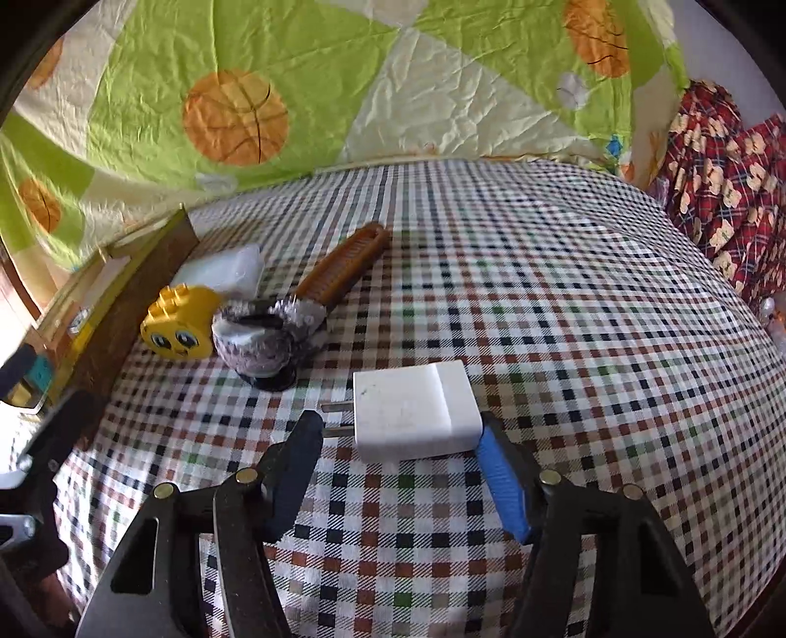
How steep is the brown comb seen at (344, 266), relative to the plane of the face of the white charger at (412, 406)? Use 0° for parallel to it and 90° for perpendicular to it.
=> 3°
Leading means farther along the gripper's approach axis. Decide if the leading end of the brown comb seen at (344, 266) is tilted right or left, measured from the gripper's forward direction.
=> right
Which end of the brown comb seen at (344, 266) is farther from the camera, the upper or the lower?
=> upper
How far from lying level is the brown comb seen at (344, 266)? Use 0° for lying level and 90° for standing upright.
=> 1°
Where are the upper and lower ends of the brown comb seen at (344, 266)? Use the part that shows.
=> (384, 226) and (306, 307)
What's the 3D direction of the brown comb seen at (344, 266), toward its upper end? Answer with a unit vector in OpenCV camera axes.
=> [0.45, -0.67, 0.59]
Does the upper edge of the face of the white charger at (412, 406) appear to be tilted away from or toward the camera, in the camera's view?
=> away
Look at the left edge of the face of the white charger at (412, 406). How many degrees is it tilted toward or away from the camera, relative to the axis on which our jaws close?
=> 2° away
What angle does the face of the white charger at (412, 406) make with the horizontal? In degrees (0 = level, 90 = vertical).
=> 3°
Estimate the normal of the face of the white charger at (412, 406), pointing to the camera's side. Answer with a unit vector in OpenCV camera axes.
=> [-0.04, -0.72, -0.69]
